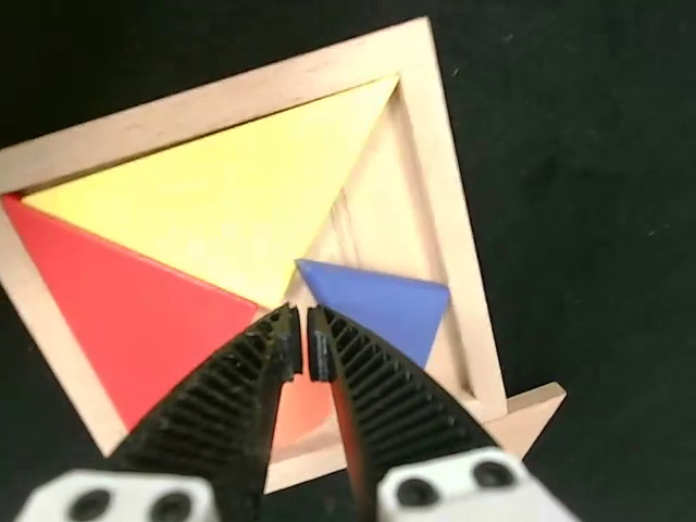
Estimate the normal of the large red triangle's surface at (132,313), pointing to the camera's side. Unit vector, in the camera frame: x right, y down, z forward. [0.12, 0.32, -0.94]
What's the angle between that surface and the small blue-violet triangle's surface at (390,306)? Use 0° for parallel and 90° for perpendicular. 2 degrees
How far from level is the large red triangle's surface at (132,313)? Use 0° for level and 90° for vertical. 1 degree
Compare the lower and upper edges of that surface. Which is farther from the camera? the lower edge
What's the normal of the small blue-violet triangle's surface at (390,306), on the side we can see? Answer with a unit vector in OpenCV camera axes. [0.14, 0.35, -0.93]
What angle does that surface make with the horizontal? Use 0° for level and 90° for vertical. 1 degree
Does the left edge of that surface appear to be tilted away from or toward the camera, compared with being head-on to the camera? toward the camera
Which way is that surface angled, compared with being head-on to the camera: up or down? down
